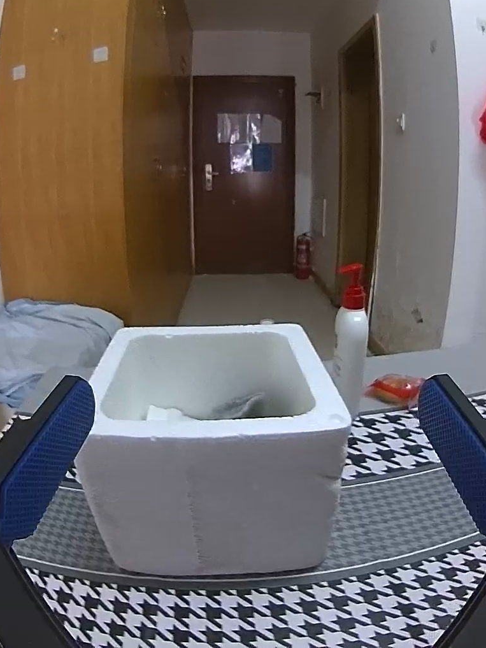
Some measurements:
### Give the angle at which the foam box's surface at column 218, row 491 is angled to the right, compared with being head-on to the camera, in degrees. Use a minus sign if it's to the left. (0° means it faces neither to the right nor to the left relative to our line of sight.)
2

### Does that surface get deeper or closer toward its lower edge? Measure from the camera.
deeper

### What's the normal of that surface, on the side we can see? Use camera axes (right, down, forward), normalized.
[0.08, 0.37, -0.93]

